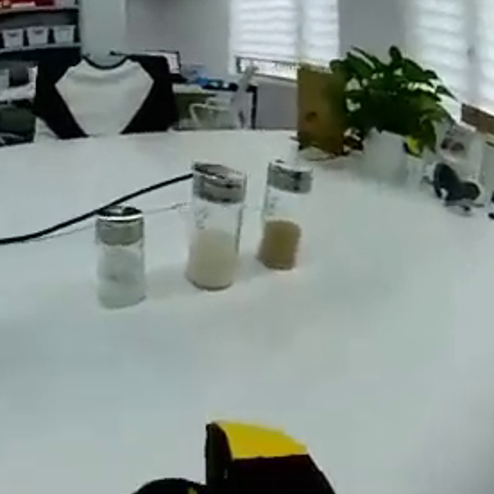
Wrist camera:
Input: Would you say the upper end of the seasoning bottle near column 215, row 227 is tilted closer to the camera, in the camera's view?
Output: yes
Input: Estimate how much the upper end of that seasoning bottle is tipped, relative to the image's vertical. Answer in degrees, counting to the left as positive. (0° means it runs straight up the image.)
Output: -7
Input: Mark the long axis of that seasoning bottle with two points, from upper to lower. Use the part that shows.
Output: column 221, row 165 and column 207, row 288
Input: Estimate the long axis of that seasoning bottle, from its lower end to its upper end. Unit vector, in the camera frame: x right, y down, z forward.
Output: (0.16, -0.89, -0.43)
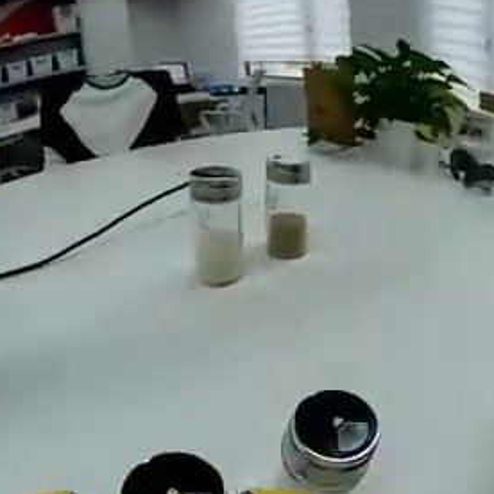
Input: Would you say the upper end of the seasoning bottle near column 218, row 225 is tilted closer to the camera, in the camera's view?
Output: yes
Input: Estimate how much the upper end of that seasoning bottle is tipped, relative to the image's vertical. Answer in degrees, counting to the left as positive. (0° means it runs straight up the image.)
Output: 4
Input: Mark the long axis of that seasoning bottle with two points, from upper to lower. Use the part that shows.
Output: column 214, row 166 and column 222, row 285
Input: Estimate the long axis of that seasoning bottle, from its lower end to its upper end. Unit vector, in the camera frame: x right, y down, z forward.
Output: (-0.01, -0.89, -0.45)
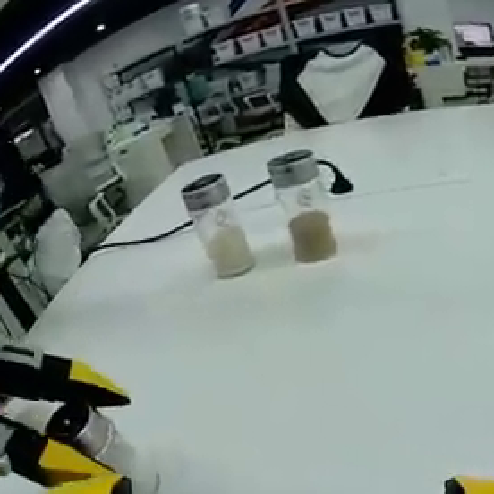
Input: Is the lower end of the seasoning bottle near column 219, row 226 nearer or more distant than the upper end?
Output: more distant
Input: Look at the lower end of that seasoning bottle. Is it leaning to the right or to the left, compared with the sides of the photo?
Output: to the right
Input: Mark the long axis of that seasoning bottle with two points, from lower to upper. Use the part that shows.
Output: column 239, row 274 and column 198, row 178
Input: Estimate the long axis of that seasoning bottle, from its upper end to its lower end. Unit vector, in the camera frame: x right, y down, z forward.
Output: (0.35, 0.85, 0.40)
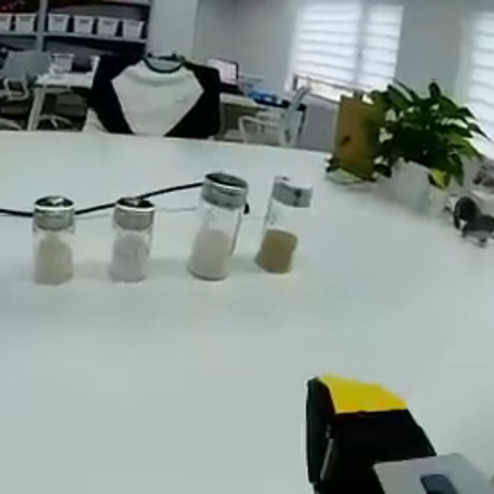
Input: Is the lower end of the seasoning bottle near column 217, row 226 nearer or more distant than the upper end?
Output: more distant
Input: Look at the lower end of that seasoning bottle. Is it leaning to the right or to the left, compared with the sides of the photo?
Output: to the left
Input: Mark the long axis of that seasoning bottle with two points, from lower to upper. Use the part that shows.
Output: column 205, row 279 and column 228, row 174
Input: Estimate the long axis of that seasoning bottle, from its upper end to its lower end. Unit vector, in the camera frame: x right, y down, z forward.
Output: (-0.24, 0.88, 0.42)
